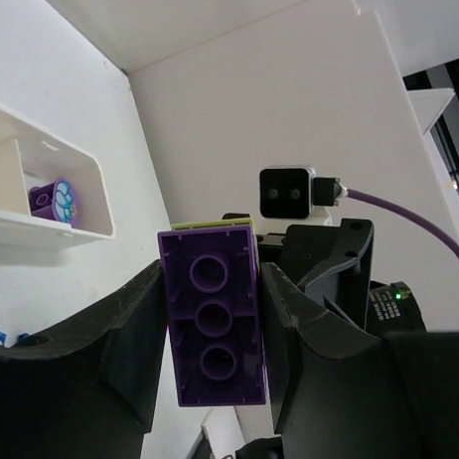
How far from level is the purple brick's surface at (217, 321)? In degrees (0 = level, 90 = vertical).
89°.

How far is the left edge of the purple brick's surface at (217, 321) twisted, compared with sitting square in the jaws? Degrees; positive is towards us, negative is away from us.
-7

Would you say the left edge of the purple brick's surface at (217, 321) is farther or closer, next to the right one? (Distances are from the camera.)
Farther.

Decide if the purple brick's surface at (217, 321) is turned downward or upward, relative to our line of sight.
Down.

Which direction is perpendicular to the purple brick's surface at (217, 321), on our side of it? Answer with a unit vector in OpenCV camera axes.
x=-0.14, y=0.10, z=-0.99

